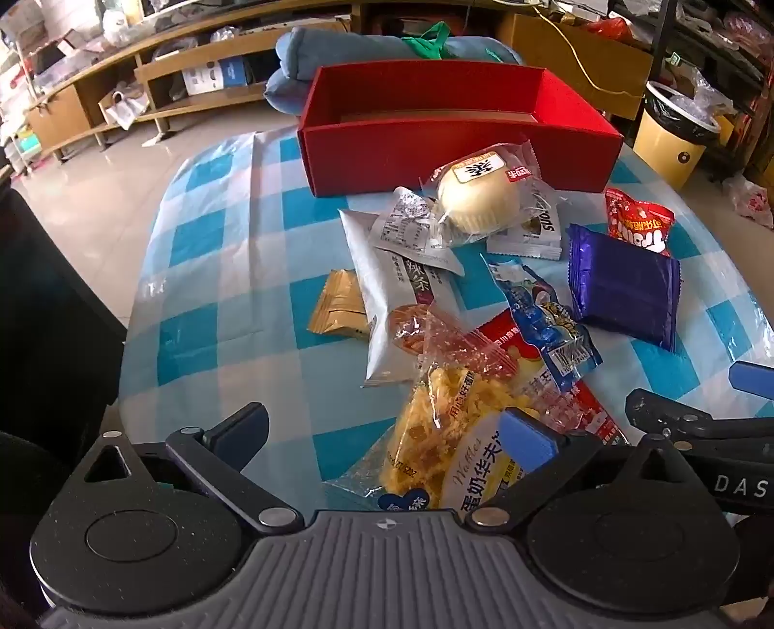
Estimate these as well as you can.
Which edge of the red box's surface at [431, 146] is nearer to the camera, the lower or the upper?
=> upper
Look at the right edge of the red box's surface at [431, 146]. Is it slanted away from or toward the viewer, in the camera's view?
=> away
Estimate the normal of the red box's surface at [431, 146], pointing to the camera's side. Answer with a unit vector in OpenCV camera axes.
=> (0.07, 0.82, -0.57)
